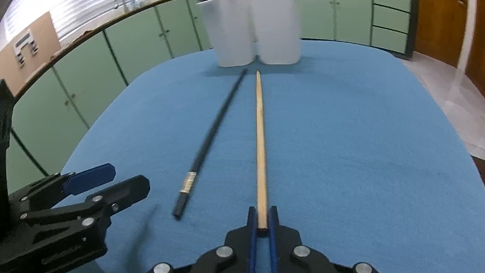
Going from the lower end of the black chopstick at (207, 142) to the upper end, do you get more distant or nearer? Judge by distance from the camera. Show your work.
Ends: upper (246, 68); lower (174, 219)
Axis, lower to upper (right, down, forward): (0.22, -0.67, 0.71)
Result: more distant
